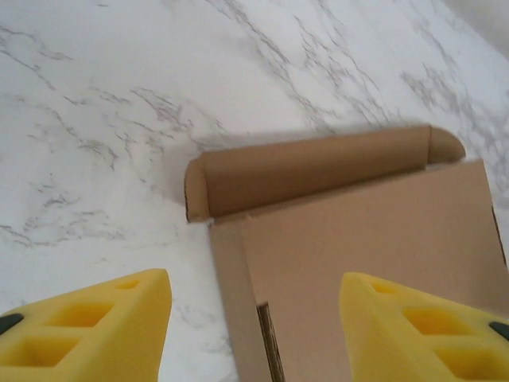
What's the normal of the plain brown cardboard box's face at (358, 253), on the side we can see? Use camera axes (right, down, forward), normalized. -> [0.46, -0.13, -0.88]
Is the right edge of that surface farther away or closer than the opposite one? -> farther away
